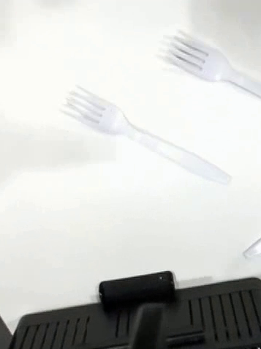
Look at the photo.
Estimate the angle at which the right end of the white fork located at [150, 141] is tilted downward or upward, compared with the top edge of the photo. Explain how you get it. Ends: right [229, 181]; left [66, 97]
Result: 27° down
